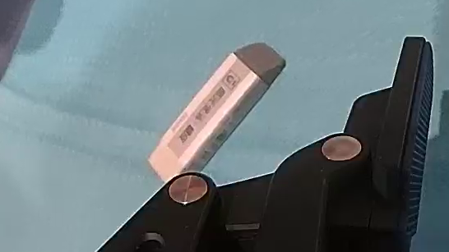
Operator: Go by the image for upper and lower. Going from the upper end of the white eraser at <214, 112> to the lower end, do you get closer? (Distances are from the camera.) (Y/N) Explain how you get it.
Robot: Ends: lower <161, 178>; upper <269, 46>
Axis, upper to lower (right, down, forward): (-0.64, 0.76, 0.15)
Result: N
